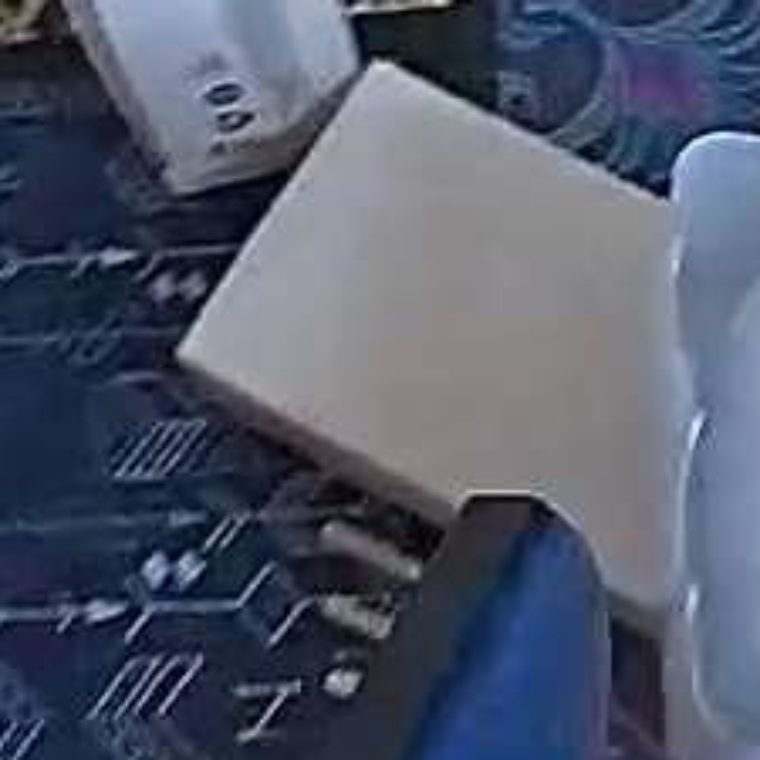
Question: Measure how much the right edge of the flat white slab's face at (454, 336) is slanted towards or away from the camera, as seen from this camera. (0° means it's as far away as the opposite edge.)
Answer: 11° towards the camera

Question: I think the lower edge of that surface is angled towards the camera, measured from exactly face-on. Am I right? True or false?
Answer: True

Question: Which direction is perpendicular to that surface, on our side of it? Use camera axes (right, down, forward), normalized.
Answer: [-0.20, -0.38, -0.90]

